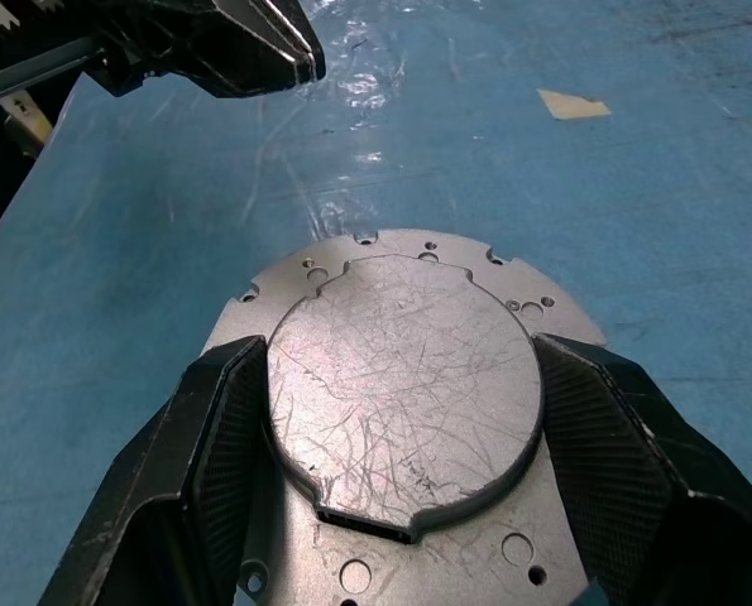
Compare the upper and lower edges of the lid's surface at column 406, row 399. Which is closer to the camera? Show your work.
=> Normal (right, down, forward): x=-0.02, y=-0.65, z=-0.76
Result: lower
